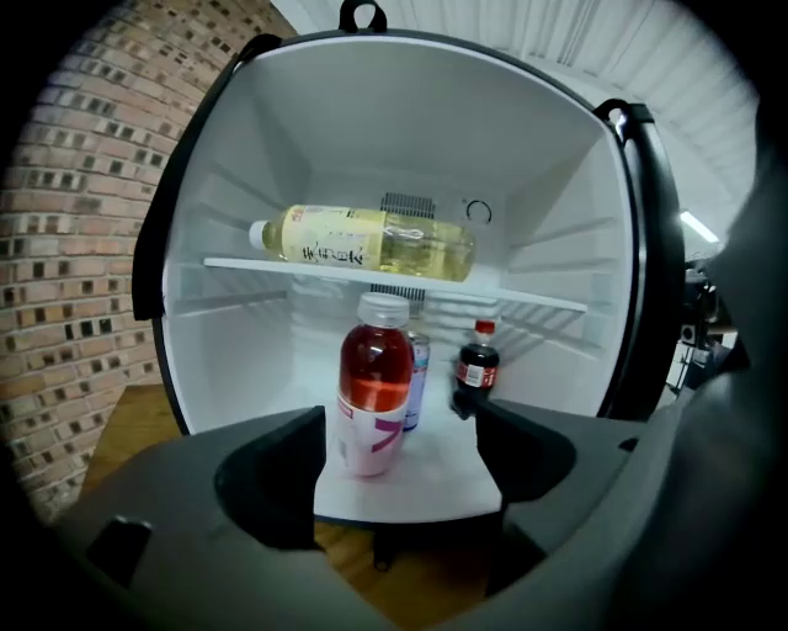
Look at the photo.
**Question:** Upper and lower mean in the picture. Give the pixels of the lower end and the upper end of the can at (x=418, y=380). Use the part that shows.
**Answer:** (x=410, y=431) and (x=424, y=332)

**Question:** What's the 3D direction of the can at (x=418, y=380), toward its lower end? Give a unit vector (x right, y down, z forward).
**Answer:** x=-0.08, y=0.98, z=0.17

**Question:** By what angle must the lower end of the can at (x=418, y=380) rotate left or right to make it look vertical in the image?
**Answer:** turn it 8° right

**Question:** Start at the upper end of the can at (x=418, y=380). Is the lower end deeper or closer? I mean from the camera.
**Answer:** deeper

